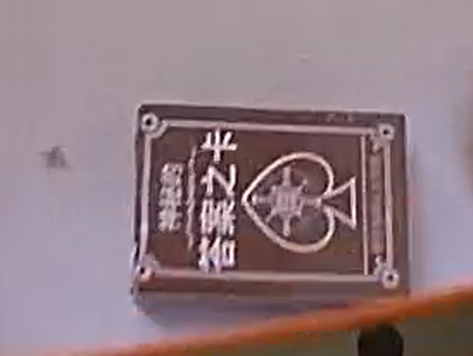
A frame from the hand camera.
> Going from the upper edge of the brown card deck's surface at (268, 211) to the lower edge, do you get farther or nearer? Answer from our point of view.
Nearer
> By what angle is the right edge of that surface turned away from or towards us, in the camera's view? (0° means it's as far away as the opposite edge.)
Towards us by 2°
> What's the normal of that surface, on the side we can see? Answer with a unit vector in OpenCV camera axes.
x=-0.06, y=-0.27, z=-0.96
